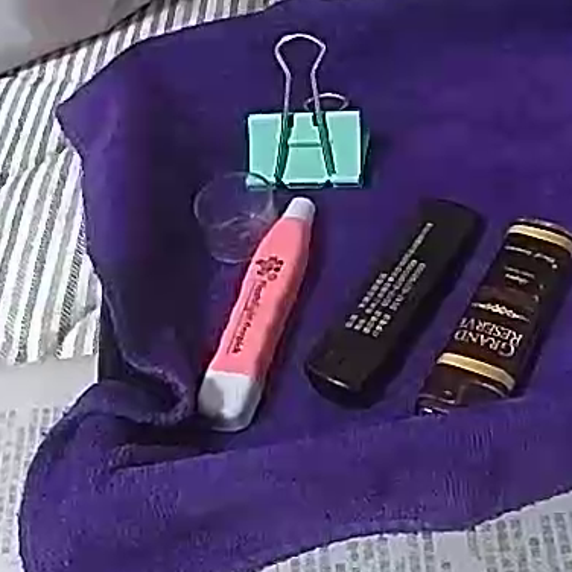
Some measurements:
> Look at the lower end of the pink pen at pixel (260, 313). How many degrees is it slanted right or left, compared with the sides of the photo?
21° left
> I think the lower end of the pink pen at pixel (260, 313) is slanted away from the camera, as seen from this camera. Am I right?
no
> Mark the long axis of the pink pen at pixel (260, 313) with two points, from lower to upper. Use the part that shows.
(218, 429) and (305, 198)
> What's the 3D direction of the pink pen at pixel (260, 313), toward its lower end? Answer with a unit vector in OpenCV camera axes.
[-0.27, 0.74, -0.61]
